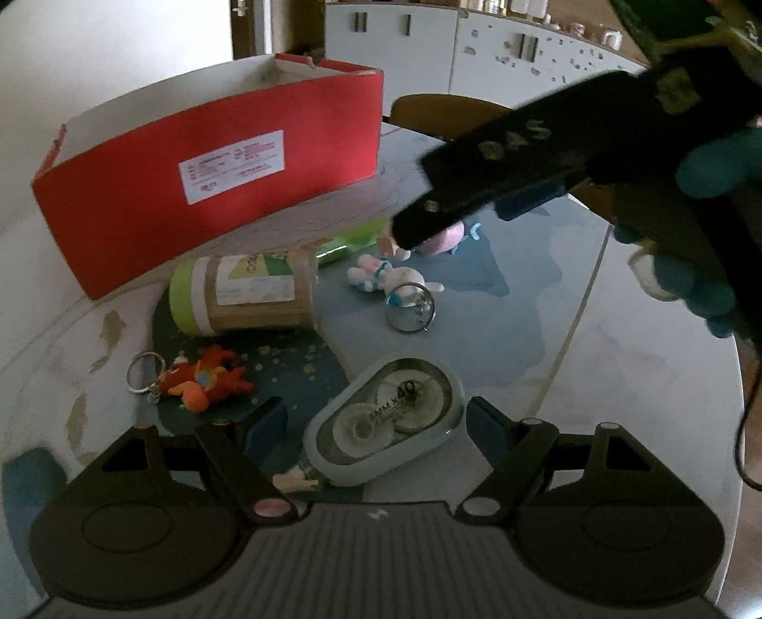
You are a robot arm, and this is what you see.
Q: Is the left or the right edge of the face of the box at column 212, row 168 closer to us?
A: Left.
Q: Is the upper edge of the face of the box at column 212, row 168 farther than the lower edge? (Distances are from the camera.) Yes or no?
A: No.
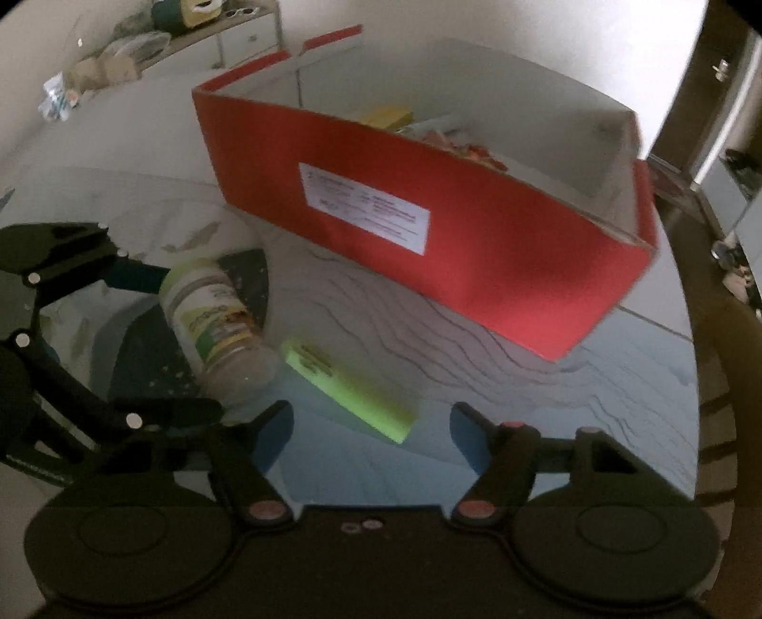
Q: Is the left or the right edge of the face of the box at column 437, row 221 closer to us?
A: Right.
